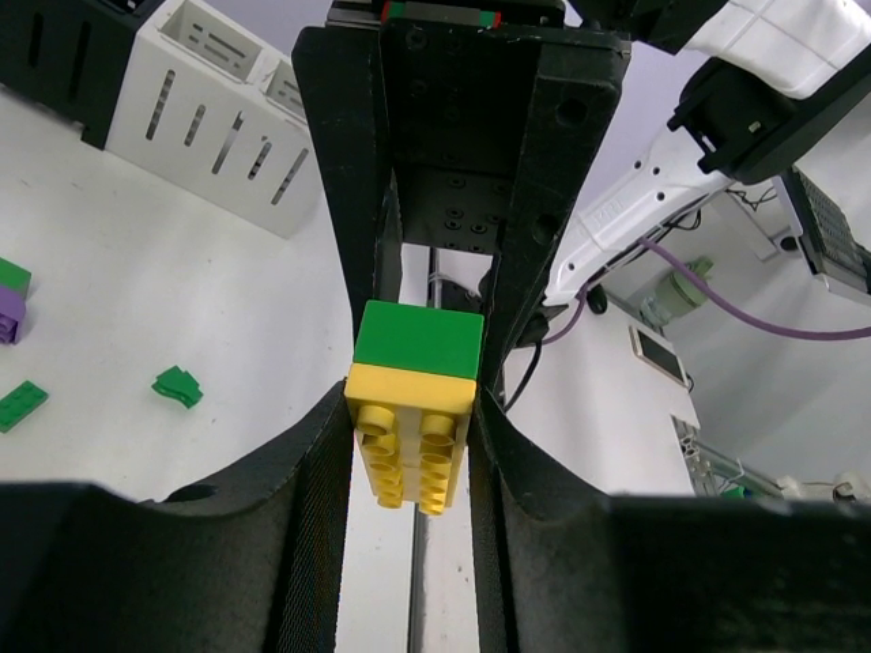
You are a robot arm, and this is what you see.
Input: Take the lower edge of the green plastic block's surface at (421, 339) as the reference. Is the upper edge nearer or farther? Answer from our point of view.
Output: Farther
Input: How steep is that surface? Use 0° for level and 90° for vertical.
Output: 36°
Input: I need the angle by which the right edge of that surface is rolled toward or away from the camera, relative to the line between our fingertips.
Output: 1° away from the camera
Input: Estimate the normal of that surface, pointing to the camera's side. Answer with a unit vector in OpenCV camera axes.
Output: x=0.02, y=-0.50, z=-0.87
